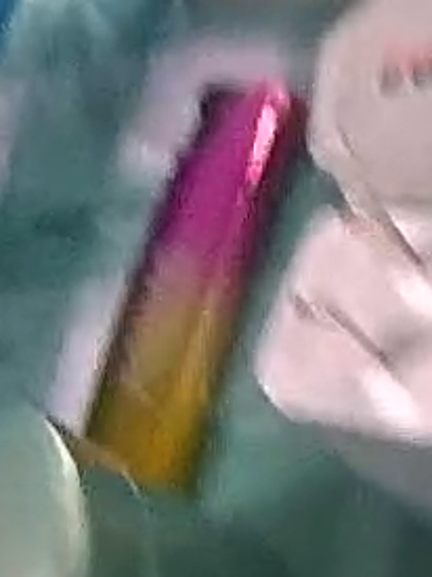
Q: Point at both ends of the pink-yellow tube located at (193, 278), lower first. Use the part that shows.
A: (134, 486) and (267, 75)
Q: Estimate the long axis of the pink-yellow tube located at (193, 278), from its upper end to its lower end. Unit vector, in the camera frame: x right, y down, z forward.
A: [-0.30, 0.91, -0.29]
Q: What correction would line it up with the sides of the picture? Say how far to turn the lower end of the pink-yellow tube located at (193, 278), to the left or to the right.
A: turn it to the right by 18°
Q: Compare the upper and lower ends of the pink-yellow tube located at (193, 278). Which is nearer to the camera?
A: the lower end
